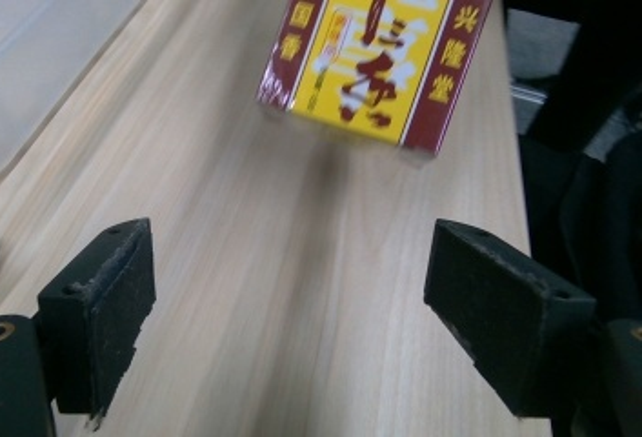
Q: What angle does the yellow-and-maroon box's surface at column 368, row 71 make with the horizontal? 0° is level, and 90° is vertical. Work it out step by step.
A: Normal (right, down, forward): x=-0.02, y=0.01, z=-1.00
Up: x=0.22, y=-0.53, z=-0.82
Result: 36°
